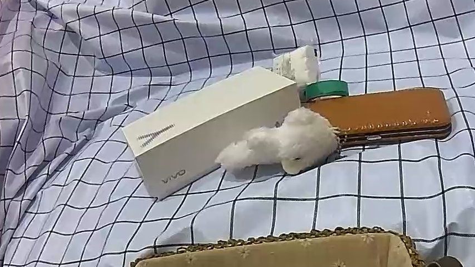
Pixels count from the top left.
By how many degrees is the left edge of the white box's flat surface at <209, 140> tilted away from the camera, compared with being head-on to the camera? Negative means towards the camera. -20
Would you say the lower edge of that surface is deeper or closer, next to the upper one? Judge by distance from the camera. deeper
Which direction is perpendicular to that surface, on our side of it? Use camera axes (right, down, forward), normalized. x=0.38, y=0.29, z=-0.88
